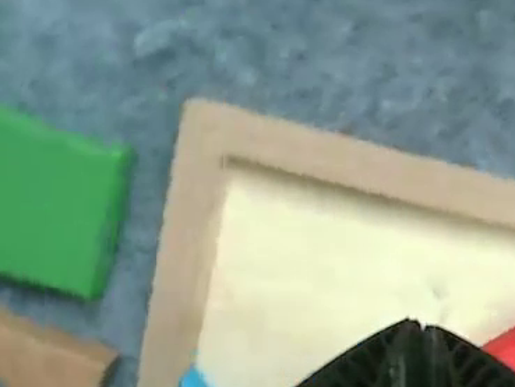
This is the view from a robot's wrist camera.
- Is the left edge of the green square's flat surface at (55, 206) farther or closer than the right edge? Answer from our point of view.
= Farther
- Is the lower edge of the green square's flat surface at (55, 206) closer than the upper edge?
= Nope
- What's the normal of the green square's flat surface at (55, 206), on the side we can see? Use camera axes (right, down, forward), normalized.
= [-0.25, 0.18, -0.95]
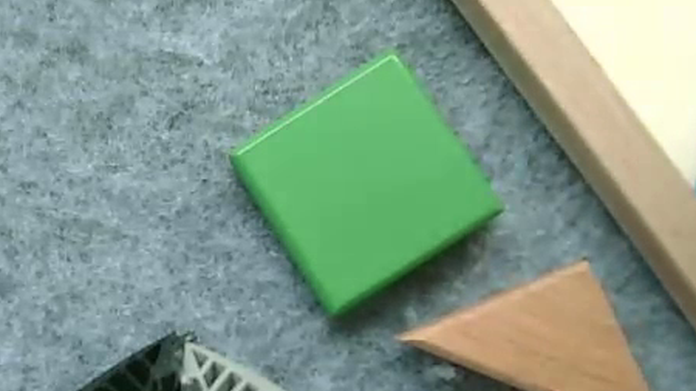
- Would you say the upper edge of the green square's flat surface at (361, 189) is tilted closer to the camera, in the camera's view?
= Nope
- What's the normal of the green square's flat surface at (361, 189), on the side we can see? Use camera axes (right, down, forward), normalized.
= [0.10, -0.16, -0.98]
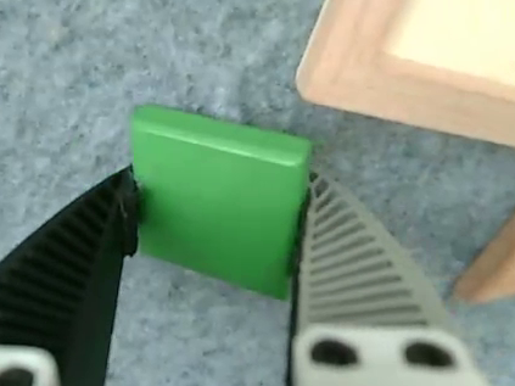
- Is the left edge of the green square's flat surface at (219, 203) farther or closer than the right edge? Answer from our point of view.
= Farther
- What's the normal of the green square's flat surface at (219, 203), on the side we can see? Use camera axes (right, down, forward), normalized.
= [-0.21, 0.62, -0.75]
